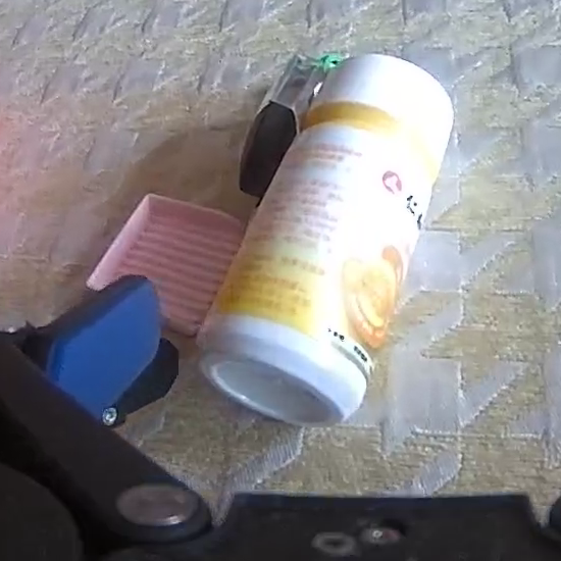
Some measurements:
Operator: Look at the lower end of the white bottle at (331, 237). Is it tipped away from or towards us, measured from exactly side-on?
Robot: towards
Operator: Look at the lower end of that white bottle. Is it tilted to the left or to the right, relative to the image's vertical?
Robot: left
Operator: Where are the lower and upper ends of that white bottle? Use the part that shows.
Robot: (263, 414) and (398, 59)
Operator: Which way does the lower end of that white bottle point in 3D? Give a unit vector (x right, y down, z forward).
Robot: [-0.34, 0.83, -0.44]
